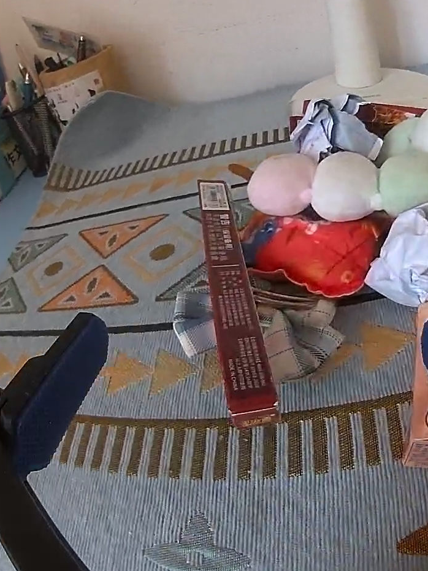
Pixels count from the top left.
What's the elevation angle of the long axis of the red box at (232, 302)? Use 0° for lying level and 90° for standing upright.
0°
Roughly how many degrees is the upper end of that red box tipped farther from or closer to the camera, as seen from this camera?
46° farther
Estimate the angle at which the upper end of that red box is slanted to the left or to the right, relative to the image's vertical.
10° left
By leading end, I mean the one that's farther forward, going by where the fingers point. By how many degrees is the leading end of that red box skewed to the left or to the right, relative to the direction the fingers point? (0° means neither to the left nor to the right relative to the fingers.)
11° left
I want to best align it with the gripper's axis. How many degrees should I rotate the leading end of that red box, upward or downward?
turn it 20° down
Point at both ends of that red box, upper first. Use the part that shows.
(211, 178) and (256, 425)
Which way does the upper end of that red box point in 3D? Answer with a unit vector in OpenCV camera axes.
(-0.09, -0.72, 0.69)
